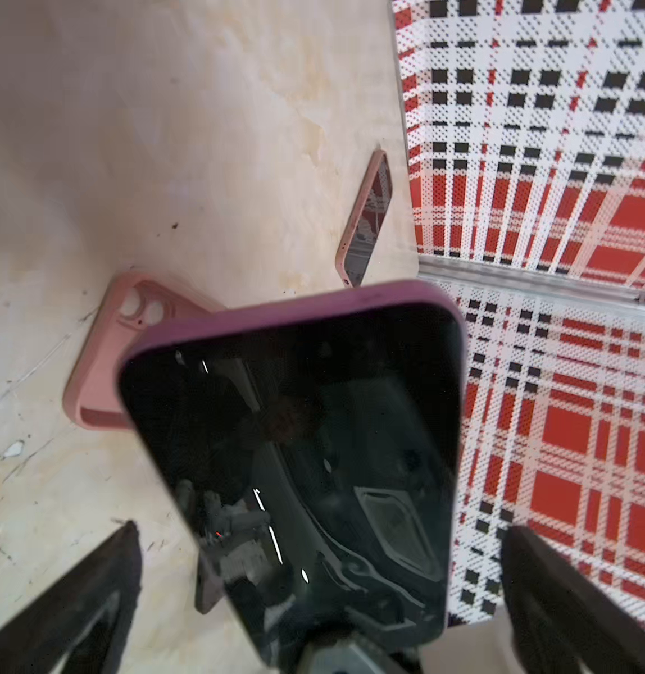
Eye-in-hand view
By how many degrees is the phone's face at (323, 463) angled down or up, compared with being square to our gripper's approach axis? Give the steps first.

Normal (right, down, forward): x=0.10, y=0.55, z=-0.83
Fingers: x=-0.01, y=-0.46, z=0.89
Result: Down by 6 degrees

